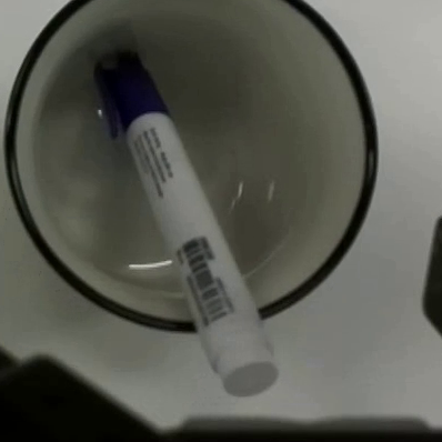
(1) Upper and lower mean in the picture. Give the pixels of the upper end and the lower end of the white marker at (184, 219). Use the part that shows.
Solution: (116, 54) and (256, 393)
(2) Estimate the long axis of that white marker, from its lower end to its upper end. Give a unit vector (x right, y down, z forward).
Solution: x=-0.30, y=-0.68, z=0.67
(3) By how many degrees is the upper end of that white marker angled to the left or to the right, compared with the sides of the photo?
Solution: 23° to the left
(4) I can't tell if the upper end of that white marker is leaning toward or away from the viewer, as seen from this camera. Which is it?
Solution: away from the viewer
